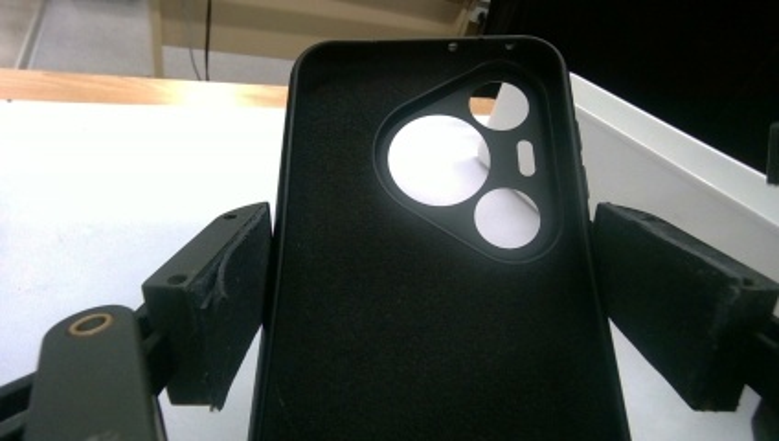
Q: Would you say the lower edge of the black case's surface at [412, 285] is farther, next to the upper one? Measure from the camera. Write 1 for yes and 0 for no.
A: 0
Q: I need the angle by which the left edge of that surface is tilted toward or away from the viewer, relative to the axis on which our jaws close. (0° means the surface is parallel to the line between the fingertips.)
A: Away by 1 deg
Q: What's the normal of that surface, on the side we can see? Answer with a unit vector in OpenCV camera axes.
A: (-0.02, -0.32, -0.95)
